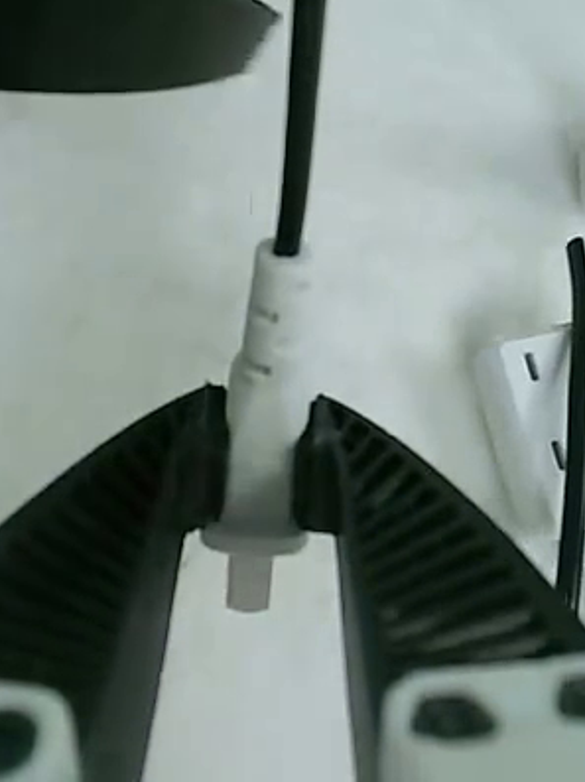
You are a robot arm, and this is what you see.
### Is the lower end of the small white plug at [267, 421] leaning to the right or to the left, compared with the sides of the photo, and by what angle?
left by 6°

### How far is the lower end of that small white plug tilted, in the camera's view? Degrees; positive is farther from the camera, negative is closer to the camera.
24

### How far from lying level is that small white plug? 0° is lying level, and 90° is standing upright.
43°

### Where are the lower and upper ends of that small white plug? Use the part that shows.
[247, 611] and [286, 242]

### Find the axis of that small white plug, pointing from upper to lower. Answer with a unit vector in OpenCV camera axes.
[-0.11, 0.93, 0.36]

